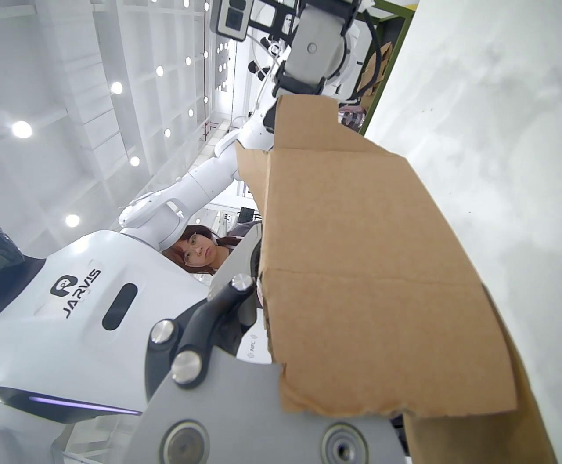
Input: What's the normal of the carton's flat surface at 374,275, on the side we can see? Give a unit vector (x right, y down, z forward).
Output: x=0.05, y=-0.59, z=-0.80
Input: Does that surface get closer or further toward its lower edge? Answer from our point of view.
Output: Closer.
